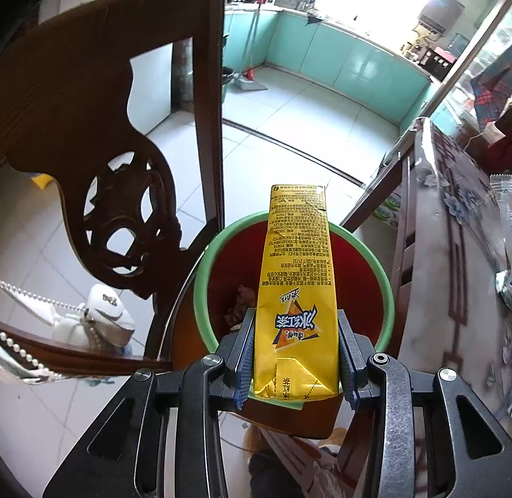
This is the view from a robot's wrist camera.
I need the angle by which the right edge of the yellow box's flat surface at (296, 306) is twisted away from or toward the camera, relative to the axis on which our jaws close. 3 deg toward the camera
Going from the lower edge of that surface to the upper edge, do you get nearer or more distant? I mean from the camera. more distant
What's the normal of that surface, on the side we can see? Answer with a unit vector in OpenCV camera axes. (-0.16, -0.57, -0.81)
